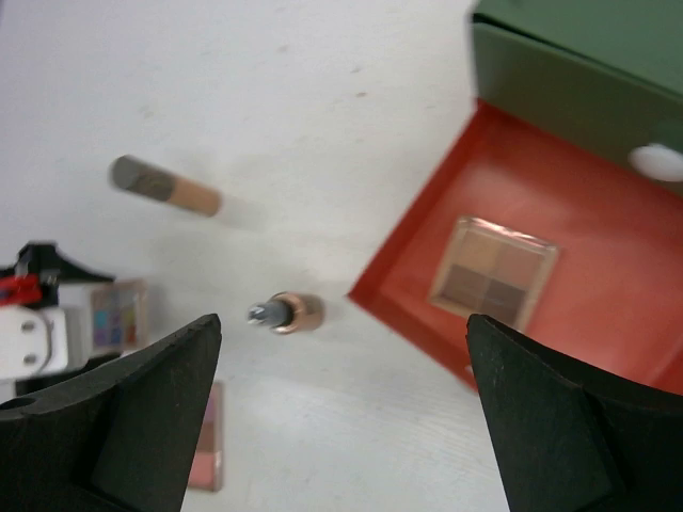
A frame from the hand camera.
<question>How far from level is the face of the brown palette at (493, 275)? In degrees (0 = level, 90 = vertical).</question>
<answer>2°.</answer>
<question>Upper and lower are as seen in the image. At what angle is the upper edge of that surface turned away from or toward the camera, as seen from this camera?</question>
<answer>Away by 2°.</answer>
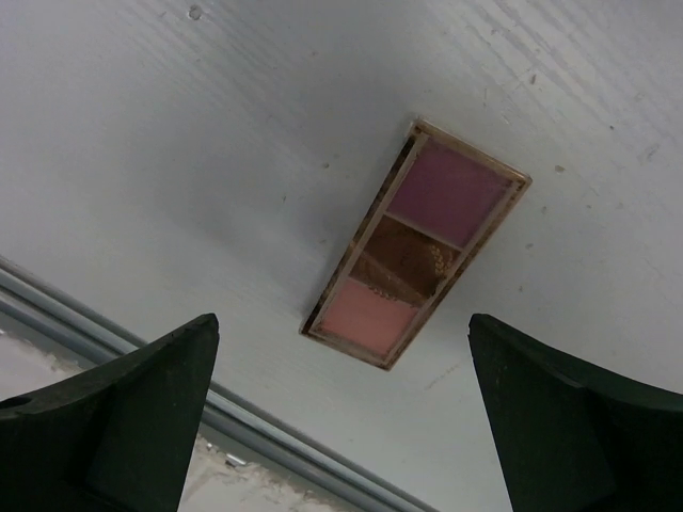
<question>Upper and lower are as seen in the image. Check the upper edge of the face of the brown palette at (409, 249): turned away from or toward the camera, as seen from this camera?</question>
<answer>Toward.</answer>
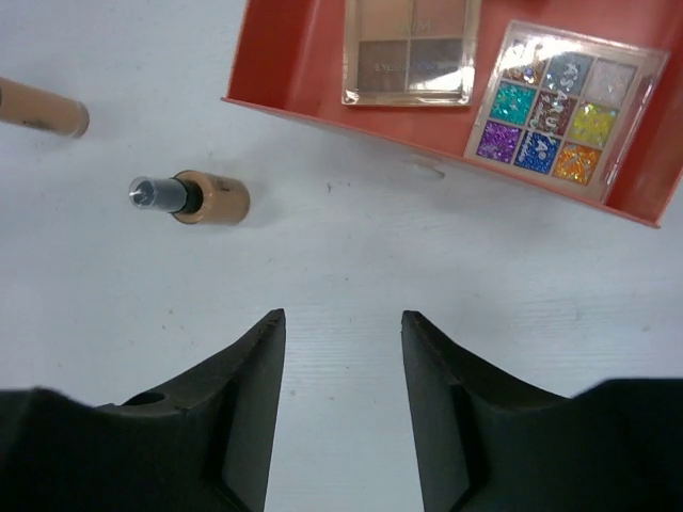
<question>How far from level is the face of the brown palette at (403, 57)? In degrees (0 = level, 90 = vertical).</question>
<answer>5°.</answer>
